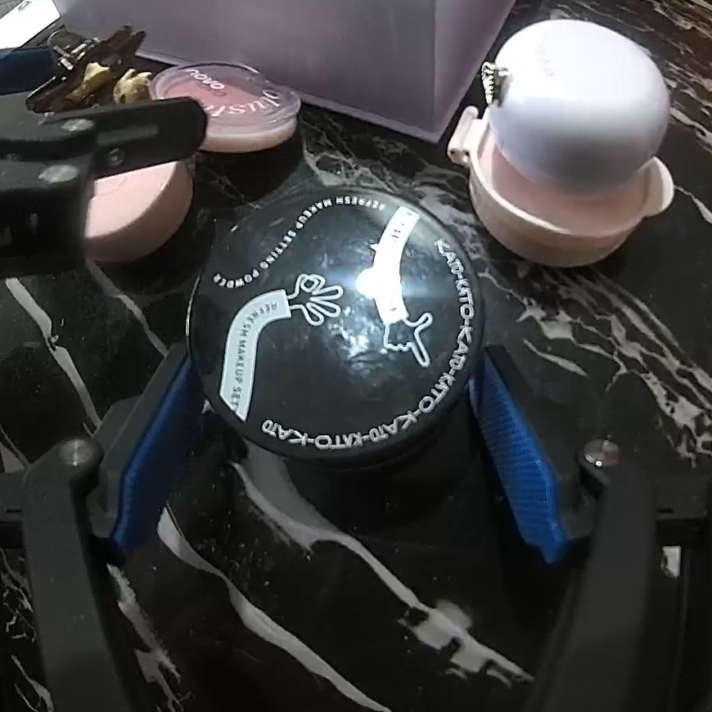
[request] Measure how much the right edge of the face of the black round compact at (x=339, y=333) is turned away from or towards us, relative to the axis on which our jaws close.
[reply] 7° towards us
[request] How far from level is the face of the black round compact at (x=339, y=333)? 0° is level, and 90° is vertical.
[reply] 1°
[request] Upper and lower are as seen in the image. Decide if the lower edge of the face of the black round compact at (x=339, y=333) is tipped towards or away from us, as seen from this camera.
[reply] towards us
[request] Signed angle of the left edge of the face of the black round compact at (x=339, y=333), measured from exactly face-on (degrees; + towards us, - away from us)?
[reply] -7
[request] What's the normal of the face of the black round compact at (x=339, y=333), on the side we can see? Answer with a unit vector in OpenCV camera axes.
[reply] (-0.09, -0.31, -0.95)
